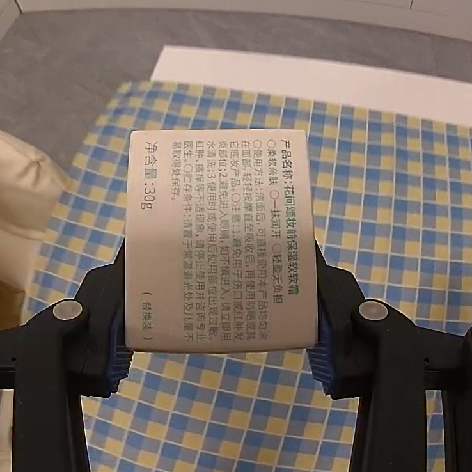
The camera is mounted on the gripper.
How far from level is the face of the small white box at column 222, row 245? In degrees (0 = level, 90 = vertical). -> 15 deg
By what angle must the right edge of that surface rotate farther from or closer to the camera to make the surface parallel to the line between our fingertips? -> Turn it 1 deg farther from the camera
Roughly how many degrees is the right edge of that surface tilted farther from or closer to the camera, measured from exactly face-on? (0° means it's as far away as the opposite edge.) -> 1 deg farther
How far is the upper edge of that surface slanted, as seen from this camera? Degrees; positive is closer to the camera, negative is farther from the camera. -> -4
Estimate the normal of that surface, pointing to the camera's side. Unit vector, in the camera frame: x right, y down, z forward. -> (0.05, -0.09, -1.00)
